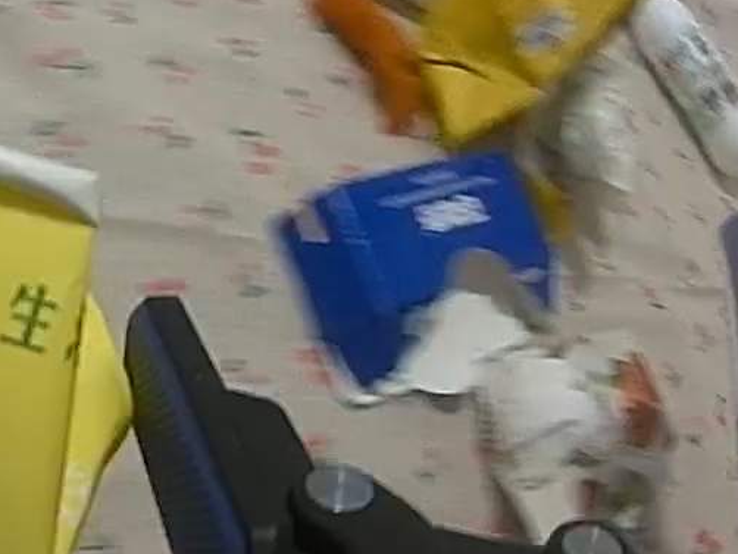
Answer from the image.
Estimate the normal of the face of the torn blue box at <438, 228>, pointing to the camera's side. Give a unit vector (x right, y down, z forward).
x=0.51, y=-0.41, z=-0.76
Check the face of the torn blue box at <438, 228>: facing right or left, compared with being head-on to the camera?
Right.
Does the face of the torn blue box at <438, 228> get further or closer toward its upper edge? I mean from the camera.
Further.
